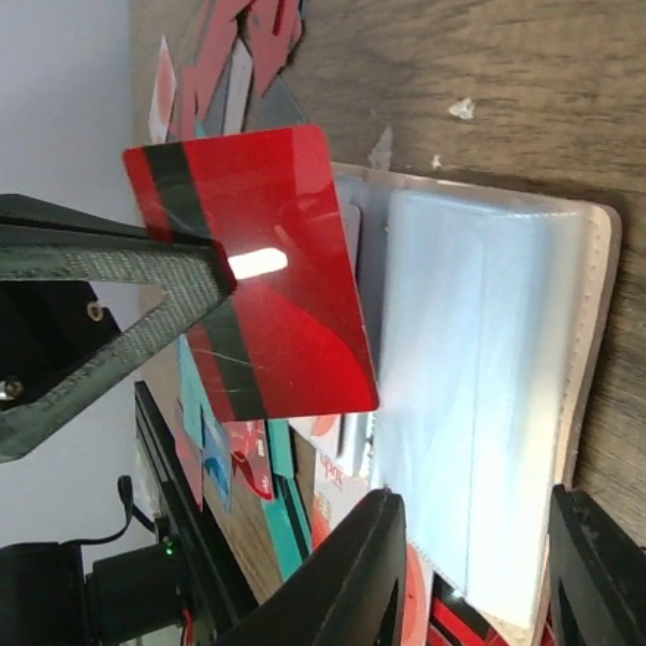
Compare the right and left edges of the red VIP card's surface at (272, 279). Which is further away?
The left edge
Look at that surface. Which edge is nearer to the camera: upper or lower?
The upper edge
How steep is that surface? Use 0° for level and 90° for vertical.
50 degrees
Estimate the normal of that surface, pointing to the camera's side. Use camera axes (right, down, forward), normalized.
x=-0.29, y=0.38, z=-0.88
